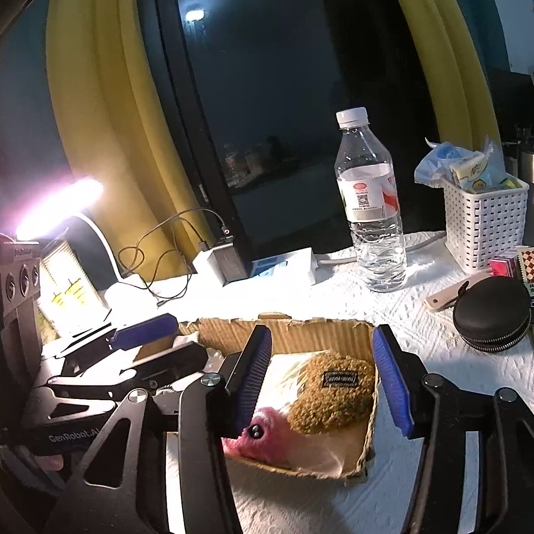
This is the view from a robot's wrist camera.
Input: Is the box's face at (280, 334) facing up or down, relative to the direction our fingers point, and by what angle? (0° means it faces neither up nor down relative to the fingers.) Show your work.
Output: Normal (right, down, forward): [-0.42, 0.43, -0.80]
Fingers: [0.20, -0.27, 0.94]
Result: 11 degrees down.
